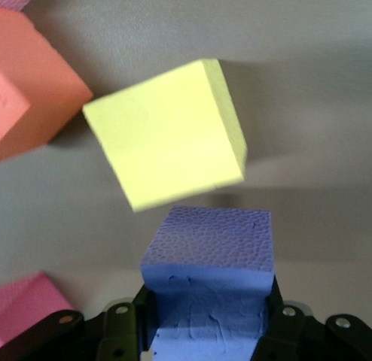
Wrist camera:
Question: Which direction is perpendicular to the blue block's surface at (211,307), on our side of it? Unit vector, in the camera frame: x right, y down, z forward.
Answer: (-0.22, 0.30, -0.93)

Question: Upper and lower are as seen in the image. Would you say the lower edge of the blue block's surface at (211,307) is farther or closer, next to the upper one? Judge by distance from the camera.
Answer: Farther.

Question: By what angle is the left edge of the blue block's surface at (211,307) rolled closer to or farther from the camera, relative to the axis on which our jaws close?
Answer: 4° farther.

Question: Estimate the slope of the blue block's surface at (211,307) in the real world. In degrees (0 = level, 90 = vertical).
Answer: 5°.

